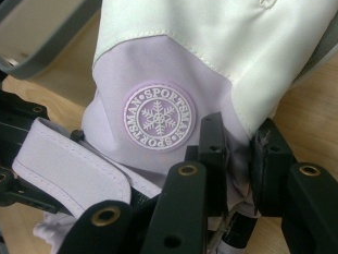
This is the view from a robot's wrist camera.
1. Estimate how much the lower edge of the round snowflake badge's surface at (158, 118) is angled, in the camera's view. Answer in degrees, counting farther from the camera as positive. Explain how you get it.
Normal (right, down, forward): x=-0.16, y=0.31, z=-0.94
Result: 16
